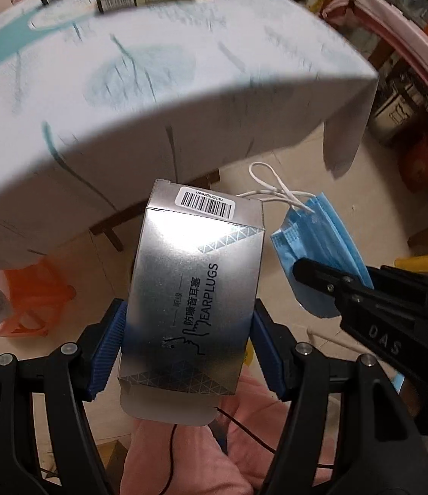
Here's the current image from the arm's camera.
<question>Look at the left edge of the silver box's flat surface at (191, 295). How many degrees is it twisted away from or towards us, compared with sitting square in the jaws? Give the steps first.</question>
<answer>Normal (right, down, forward): [0.17, -0.15, -0.97]
Line between the fingertips: [0.99, 0.00, 0.12]
Result: Towards us by 3 deg.</answer>
